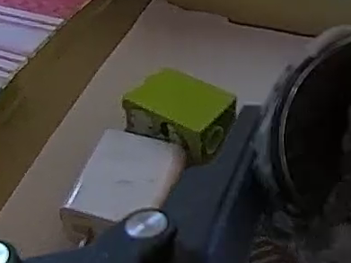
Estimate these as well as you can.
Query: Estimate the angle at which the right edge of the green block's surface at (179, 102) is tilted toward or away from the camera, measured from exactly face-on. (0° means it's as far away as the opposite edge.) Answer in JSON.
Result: {"direction": "none", "degrees": 0}
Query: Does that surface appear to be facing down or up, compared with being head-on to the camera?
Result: up
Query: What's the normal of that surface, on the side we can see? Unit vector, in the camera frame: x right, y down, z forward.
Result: x=-0.02, y=-0.75, z=-0.66
